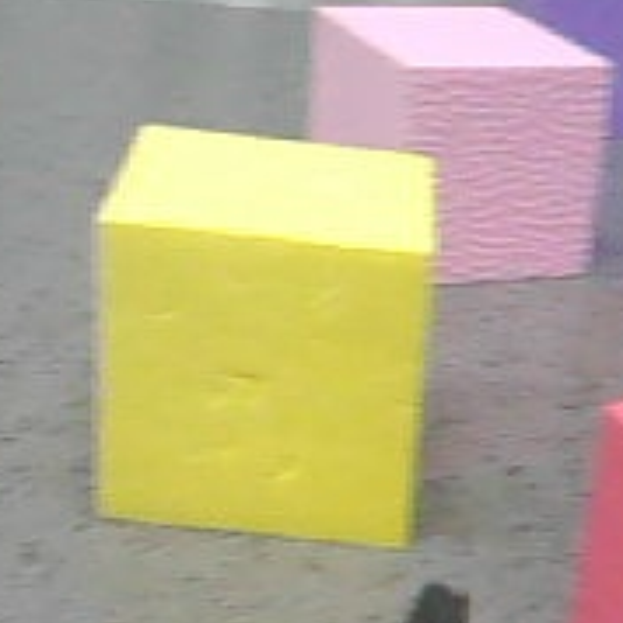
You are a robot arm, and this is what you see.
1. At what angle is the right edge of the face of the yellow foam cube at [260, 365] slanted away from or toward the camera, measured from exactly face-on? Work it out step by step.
Normal (right, down, forward): (-0.08, 0.38, -0.92)
Result: toward by 6 deg
